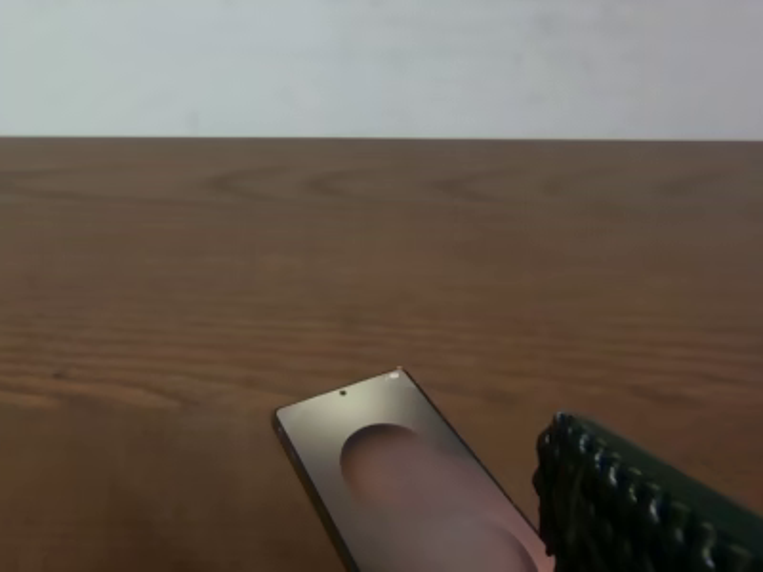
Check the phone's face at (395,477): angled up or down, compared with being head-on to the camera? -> up
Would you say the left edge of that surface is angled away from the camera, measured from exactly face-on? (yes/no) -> no
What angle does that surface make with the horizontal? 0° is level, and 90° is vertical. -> 2°
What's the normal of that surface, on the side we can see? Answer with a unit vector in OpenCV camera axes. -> (0.09, -0.79, -0.61)
